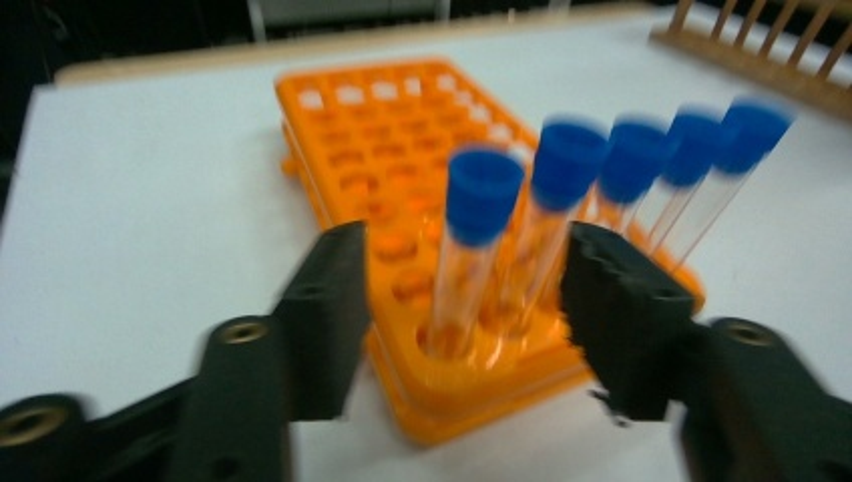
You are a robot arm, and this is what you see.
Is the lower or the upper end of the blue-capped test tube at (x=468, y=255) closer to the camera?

Upper

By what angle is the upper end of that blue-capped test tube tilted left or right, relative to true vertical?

Right by 2 degrees

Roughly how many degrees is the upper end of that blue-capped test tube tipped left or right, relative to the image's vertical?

Right by 14 degrees

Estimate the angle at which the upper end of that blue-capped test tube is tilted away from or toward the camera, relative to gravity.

Toward by 4 degrees

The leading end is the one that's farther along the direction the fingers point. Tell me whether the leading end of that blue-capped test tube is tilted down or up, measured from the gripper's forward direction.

Down

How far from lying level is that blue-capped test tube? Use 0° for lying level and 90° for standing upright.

86 degrees

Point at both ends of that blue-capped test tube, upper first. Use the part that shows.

(x=493, y=150) and (x=442, y=359)

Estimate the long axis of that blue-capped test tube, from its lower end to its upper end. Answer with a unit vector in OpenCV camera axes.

[0.09, -0.67, -0.74]

